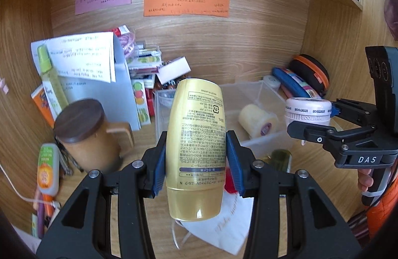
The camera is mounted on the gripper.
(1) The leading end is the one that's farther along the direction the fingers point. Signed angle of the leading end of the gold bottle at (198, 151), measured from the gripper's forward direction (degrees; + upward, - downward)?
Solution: 53
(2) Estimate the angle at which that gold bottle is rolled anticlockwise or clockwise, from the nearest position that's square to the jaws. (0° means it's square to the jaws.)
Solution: 4° clockwise
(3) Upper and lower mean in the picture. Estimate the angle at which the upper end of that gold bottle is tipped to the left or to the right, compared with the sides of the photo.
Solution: 3° right
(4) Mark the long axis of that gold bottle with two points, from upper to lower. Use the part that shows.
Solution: (202, 78) and (193, 222)
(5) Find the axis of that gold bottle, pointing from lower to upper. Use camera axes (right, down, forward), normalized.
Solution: x=0.06, y=-0.99, z=0.16
